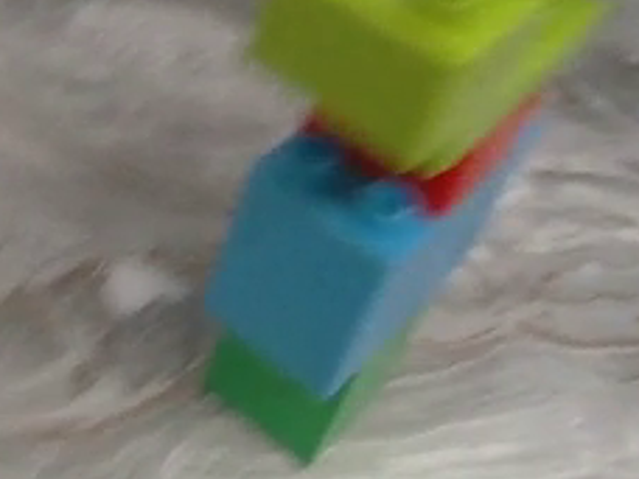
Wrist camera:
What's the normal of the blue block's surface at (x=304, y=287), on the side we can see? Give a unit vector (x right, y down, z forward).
x=-0.50, y=0.44, z=-0.74
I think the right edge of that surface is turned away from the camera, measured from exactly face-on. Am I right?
Nope.
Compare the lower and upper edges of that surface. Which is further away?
Lower.
